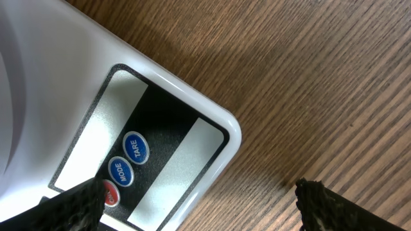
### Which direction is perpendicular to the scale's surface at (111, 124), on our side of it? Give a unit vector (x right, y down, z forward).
x=-0.01, y=0.25, z=-0.97

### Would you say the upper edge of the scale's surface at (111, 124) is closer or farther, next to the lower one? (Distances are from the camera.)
closer

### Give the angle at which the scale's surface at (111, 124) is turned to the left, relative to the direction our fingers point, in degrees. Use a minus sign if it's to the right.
0

